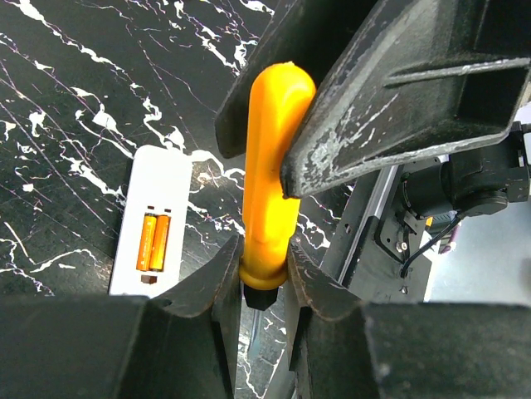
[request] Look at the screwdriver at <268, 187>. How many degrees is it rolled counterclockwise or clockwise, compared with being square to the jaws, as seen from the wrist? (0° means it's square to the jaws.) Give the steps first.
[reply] Ends: upper <274, 61>; lower <262, 309>
Axis, lower to upper (right, down, forward): (0.03, -0.80, -0.59)
Fingers: (0.01, -0.76, 0.66)
Result: CW by 1 degree.
